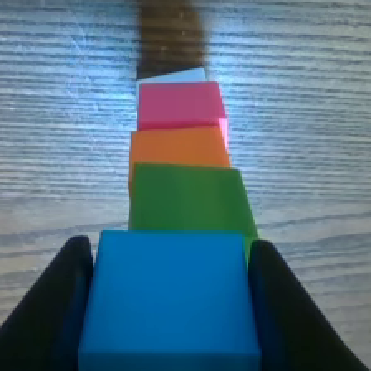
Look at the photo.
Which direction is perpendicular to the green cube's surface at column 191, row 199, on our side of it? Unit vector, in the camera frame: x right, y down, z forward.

(-0.03, -0.79, -0.61)

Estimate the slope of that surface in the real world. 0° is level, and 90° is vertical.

86°

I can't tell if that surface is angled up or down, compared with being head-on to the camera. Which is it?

up

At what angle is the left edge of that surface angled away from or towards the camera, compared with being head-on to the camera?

away from the camera by 2°

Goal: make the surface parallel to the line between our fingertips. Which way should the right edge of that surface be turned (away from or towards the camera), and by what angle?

0°

